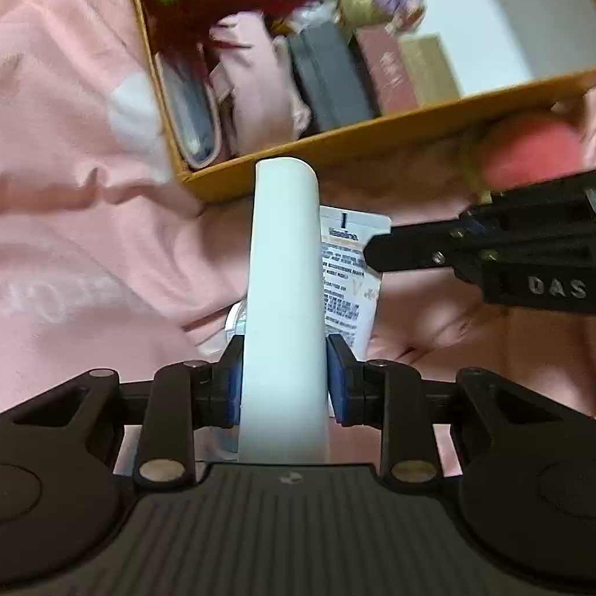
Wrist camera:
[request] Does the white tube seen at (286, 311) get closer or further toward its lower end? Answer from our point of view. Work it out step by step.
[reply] Ends: lower (284, 464); upper (288, 158)
Axis, upper to lower (right, down, forward): [0.00, 0.90, -0.44]
Result: closer
